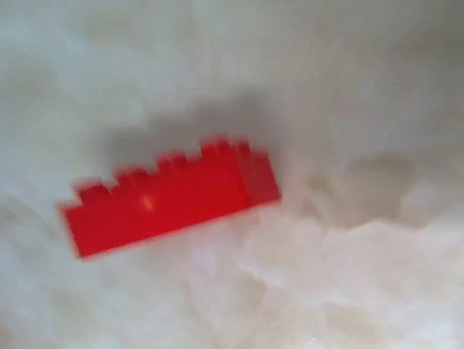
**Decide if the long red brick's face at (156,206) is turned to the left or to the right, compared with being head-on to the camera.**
left

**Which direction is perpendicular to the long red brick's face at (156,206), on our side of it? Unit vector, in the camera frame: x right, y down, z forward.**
[-0.40, 0.06, -0.92]

